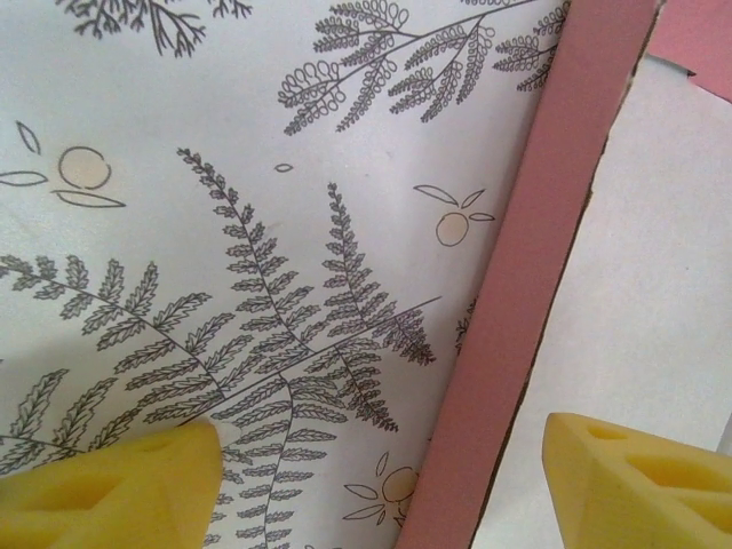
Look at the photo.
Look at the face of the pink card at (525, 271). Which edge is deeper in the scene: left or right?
the left edge
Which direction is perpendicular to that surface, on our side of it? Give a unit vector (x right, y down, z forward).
[-0.81, -0.14, -0.57]
